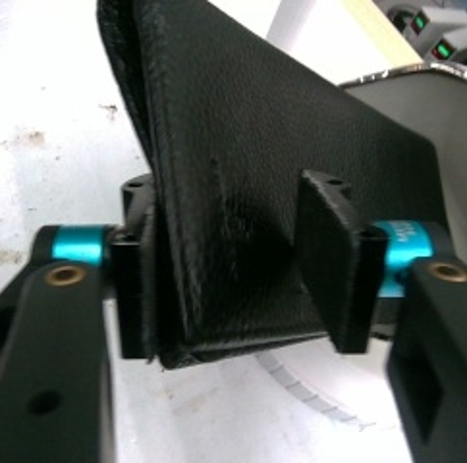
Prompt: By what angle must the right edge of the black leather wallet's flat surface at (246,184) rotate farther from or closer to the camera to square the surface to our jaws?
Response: turn it closer to the camera by 36 degrees

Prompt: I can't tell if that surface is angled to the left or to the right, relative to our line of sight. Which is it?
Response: right

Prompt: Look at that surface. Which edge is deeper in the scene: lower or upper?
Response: upper

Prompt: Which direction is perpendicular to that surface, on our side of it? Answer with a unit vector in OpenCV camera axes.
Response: [0.66, -0.26, -0.71]

